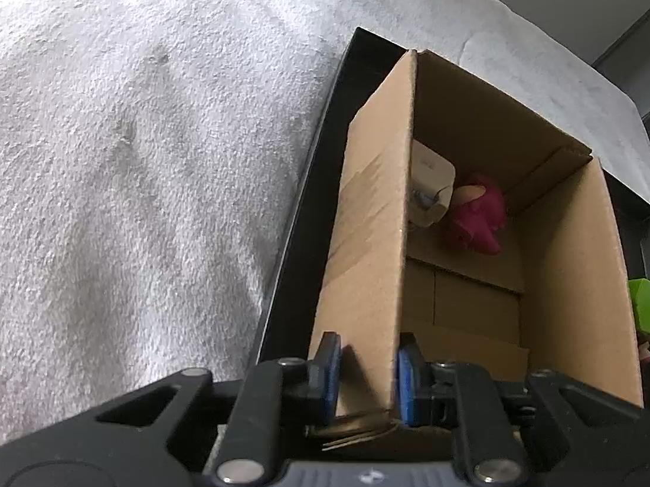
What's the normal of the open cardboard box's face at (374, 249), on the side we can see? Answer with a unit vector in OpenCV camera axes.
(-0.89, -0.33, -0.30)
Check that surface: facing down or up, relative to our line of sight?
Up
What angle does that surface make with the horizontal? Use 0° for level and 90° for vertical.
85°
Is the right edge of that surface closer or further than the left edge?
Closer
